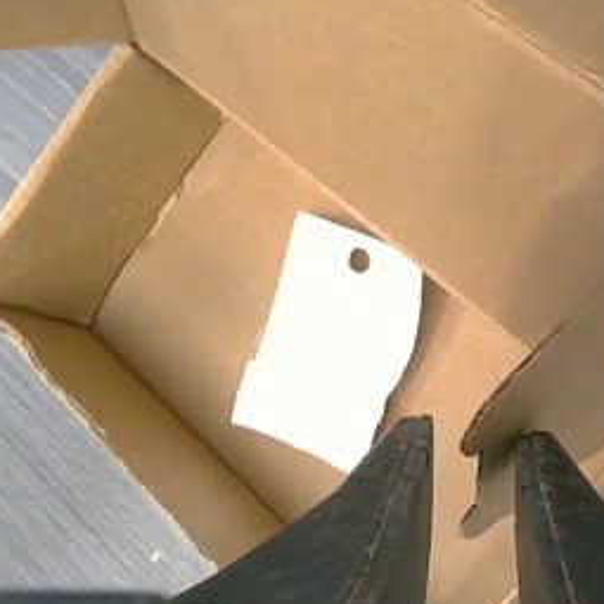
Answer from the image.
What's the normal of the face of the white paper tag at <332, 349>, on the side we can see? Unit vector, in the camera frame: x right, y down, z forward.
(-0.50, -0.13, -0.86)
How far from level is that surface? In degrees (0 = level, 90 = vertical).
3 degrees
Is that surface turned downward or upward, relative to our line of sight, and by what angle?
up by 5 degrees
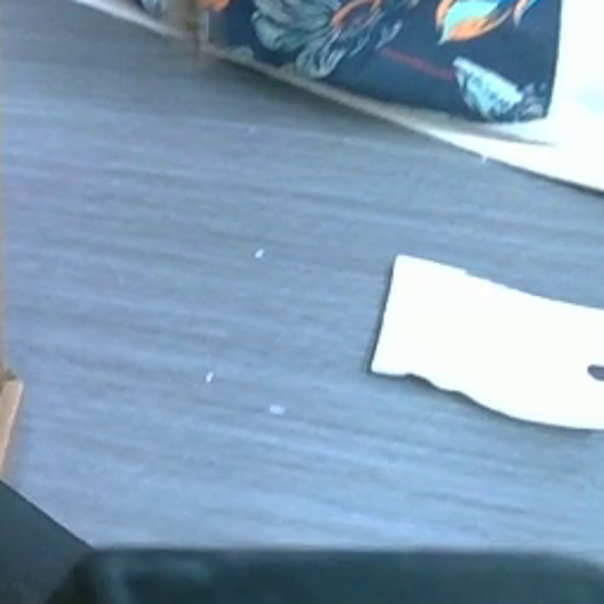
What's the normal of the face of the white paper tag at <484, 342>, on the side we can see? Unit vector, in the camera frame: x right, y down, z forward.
(0.20, -0.62, -0.76)
